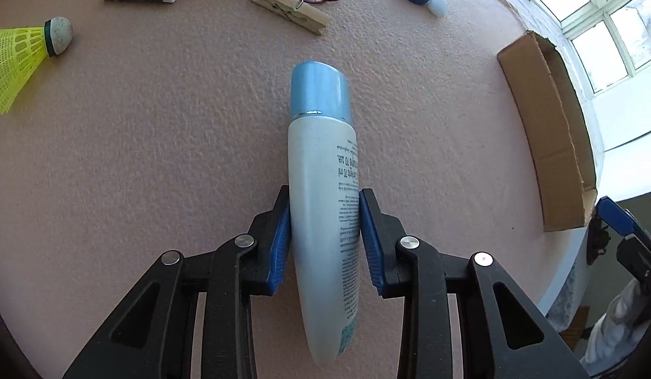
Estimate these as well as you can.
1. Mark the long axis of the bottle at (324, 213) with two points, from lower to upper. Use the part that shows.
(331, 363) and (319, 60)
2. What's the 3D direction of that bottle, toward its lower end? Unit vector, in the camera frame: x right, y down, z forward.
[0.04, 1.00, -0.01]
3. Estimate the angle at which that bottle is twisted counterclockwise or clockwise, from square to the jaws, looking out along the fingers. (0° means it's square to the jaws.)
3 deg CCW
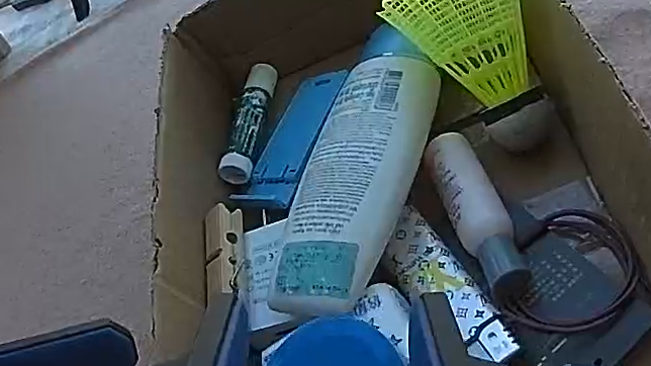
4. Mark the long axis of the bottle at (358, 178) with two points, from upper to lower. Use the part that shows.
(410, 34) and (304, 321)
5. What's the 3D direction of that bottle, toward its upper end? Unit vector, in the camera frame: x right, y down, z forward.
[0.33, -0.82, 0.48]
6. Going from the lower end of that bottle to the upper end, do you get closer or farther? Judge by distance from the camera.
farther
